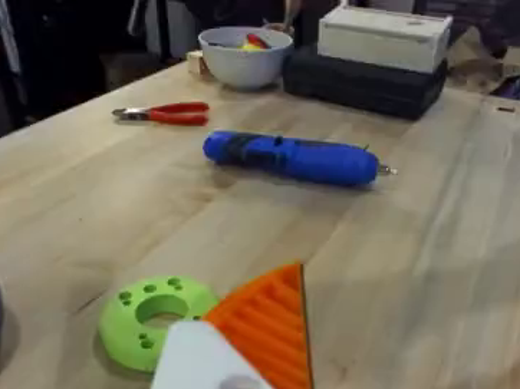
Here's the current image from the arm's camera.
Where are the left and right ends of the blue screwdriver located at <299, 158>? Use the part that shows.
<204, 143> and <394, 174>
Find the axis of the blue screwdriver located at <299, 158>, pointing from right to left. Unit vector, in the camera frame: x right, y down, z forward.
x=-0.93, y=-0.17, z=0.33
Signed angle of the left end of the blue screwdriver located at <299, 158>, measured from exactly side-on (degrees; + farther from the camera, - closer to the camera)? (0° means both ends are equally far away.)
16
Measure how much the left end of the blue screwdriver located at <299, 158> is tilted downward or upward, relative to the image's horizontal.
Up by 9 deg.
